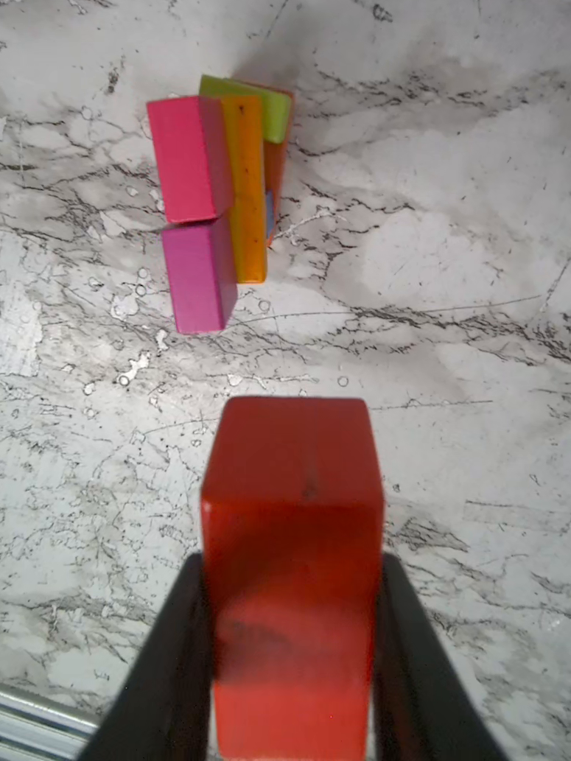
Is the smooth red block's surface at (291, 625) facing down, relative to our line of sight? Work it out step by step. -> Normal (right, down, forward): (-0.04, 0.42, -0.91)
Result: yes
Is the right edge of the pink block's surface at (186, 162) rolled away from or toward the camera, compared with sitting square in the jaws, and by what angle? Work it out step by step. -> Normal (right, down, forward): (-0.08, 0.45, -0.89)
Line between the fingertips: (1.00, 0.00, -0.01)
Result: 4 degrees toward
